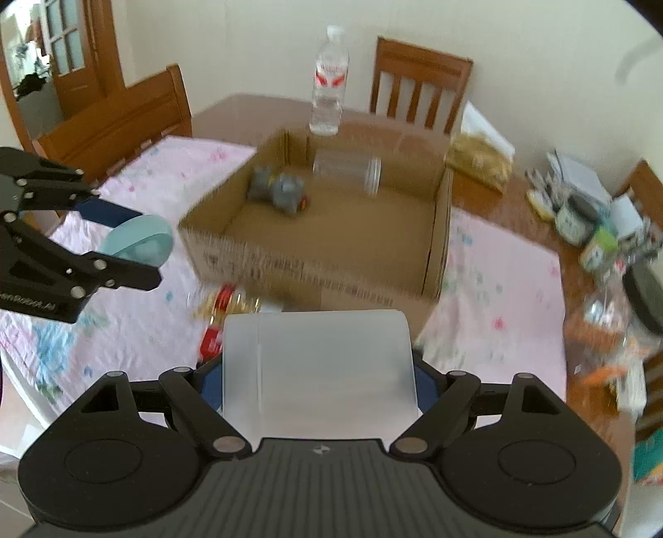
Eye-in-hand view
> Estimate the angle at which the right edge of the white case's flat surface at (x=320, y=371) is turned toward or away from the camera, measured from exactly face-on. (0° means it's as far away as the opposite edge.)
2 degrees away
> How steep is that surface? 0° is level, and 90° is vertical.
12 degrees
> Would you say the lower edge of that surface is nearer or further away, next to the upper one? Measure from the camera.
Nearer
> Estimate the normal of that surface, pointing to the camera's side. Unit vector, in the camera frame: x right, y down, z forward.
x=0.06, y=-0.46, z=-0.89
